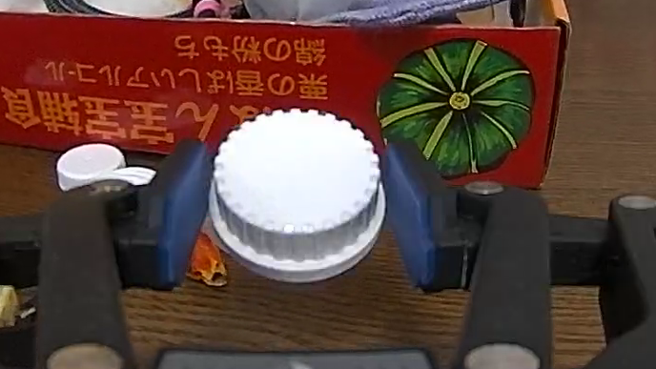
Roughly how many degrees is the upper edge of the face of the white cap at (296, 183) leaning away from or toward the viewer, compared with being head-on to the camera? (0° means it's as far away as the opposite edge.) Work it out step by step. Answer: Normal (right, down, forward): [0.02, -0.63, -0.78]
Result: Away by 39°
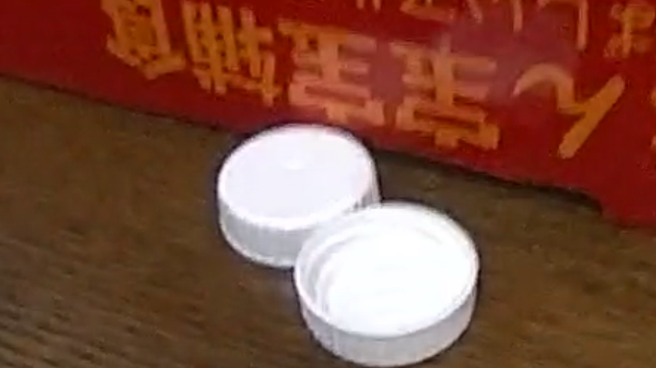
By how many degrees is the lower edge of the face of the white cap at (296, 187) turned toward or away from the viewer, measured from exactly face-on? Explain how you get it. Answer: Normal (right, down, forward): [-0.12, -0.71, -0.69]
Result: Toward by 46°
